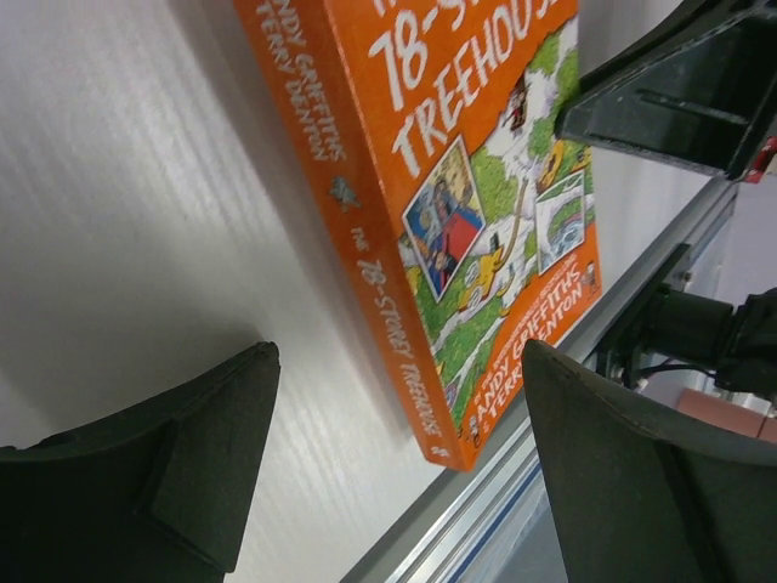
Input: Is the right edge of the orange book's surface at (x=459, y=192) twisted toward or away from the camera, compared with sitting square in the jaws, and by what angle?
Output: Away by 50°
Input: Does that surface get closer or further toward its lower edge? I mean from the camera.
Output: Further
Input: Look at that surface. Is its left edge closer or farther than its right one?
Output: Closer
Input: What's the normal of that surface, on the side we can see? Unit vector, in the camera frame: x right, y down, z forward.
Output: [0.74, 0.23, -0.62]
